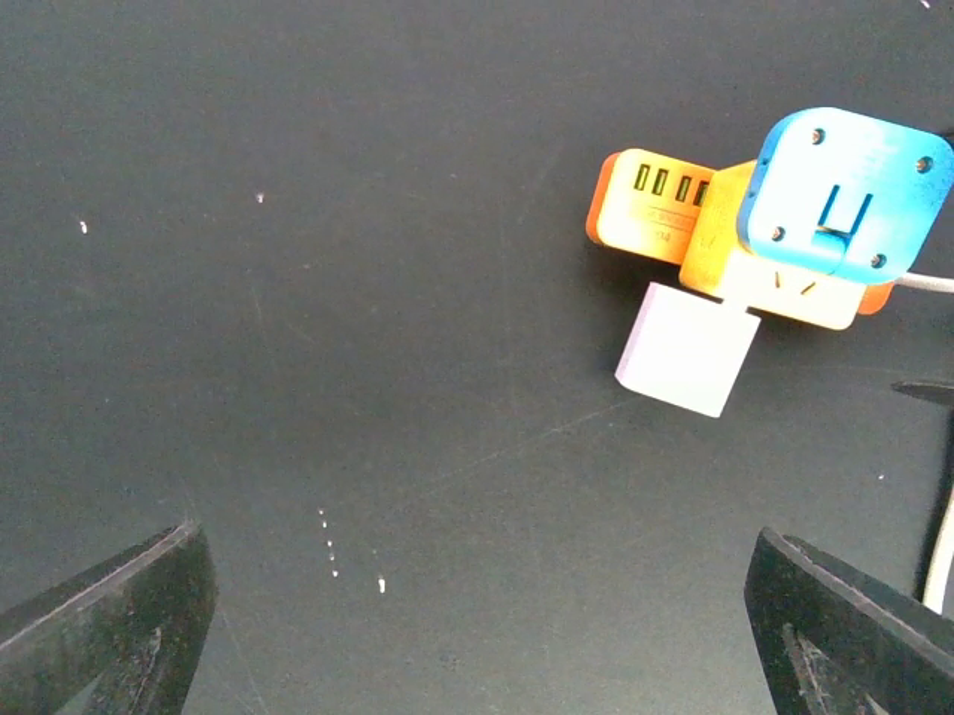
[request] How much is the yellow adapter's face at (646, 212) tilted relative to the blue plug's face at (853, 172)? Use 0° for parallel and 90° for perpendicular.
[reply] 7 degrees
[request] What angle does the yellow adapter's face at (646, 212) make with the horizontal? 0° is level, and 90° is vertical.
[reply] 35 degrees
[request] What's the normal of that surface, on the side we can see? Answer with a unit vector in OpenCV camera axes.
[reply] (-0.09, 0.19, -0.98)
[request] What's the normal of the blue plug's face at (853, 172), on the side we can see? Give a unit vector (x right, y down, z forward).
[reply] (-0.07, 0.31, -0.95)
